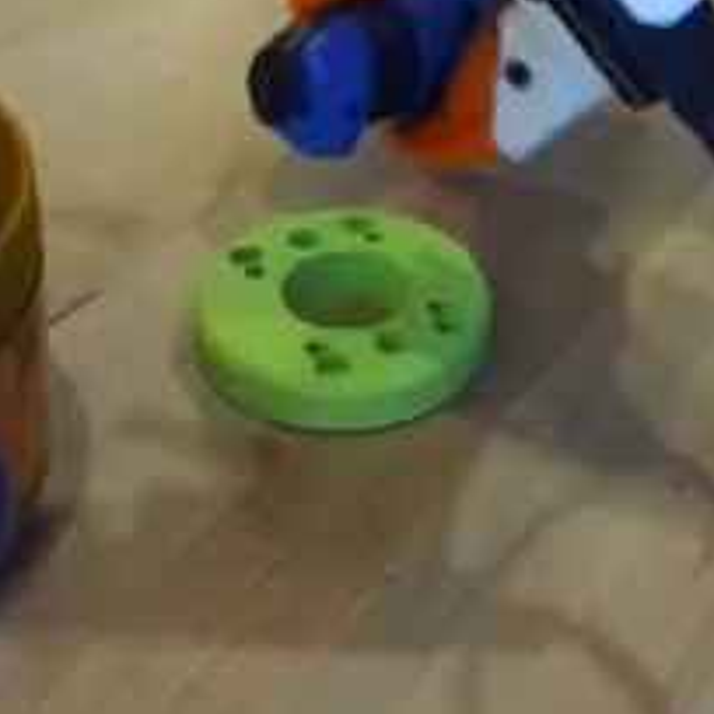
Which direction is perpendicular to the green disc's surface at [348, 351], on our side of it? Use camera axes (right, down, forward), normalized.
[-0.01, -0.74, -0.68]
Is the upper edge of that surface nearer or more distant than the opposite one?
More distant.
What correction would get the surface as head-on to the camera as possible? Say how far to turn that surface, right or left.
Turn it 1° right.
